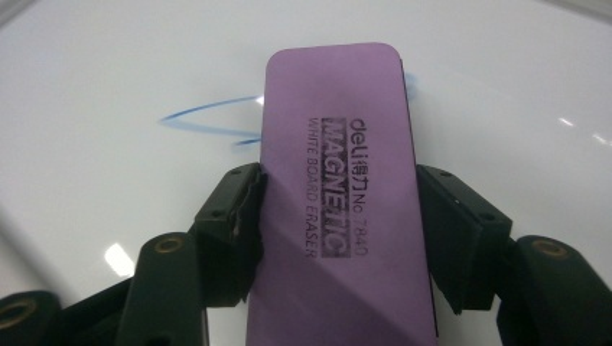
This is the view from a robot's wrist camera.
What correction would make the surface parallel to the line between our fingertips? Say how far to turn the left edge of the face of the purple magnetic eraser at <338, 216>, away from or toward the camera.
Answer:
Turn it toward the camera by 5°
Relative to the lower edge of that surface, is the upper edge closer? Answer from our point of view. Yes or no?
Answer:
No
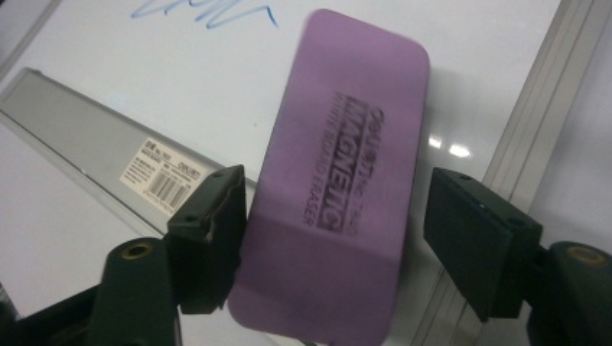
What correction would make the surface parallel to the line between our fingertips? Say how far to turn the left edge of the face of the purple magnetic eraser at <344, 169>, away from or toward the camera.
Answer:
Turn it away from the camera by 4°
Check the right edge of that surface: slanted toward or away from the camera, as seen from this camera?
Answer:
Away
